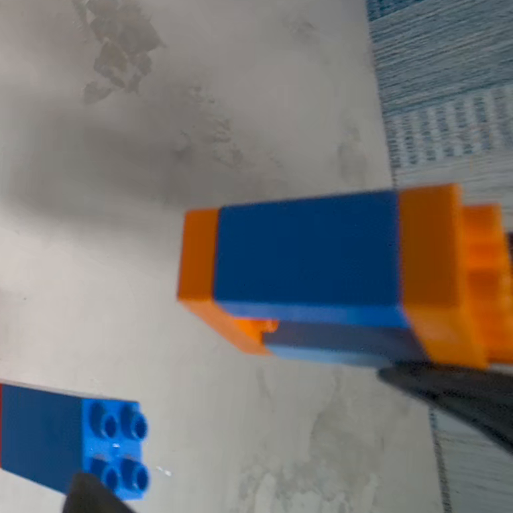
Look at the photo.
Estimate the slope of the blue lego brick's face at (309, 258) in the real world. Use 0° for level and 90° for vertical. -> 79°
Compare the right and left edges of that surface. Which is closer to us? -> the right edge
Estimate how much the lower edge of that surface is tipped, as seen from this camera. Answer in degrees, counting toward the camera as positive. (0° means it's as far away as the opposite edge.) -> 20
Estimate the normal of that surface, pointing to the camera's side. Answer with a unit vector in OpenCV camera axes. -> (-0.23, -0.33, -0.91)
